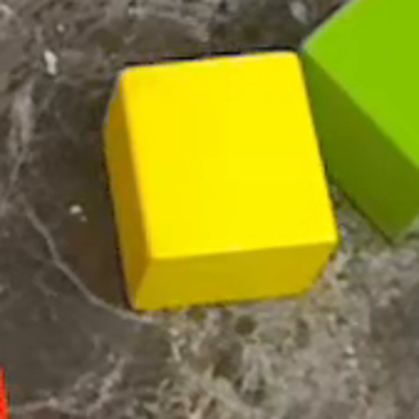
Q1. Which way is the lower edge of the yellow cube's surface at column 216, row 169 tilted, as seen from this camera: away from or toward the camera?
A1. toward

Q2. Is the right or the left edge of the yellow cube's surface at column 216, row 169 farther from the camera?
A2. right

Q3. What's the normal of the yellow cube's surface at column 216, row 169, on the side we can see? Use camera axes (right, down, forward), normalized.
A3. (0.15, -0.30, -0.94)

